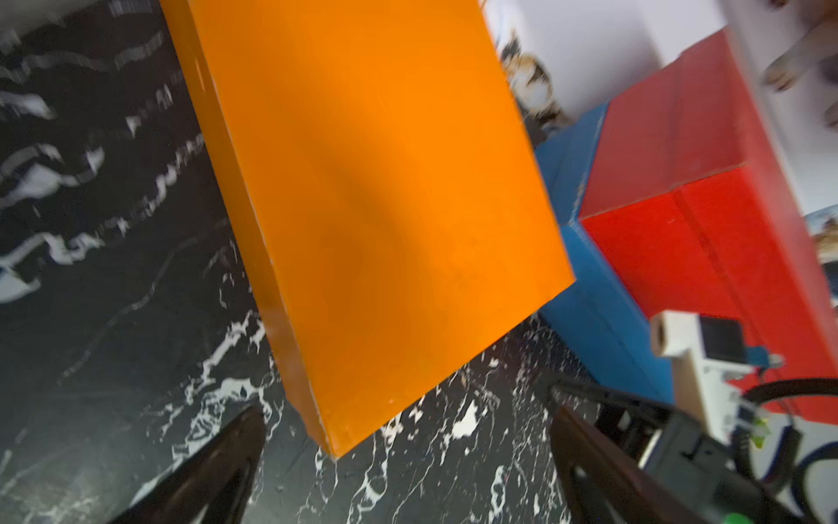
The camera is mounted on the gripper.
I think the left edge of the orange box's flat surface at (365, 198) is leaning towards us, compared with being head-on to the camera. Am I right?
yes
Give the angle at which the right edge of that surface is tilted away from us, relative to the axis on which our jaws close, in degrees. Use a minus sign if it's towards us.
32
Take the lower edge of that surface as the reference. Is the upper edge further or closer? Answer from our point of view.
further
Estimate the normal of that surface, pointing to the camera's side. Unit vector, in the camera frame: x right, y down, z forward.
x=0.56, y=-0.20, z=-0.81
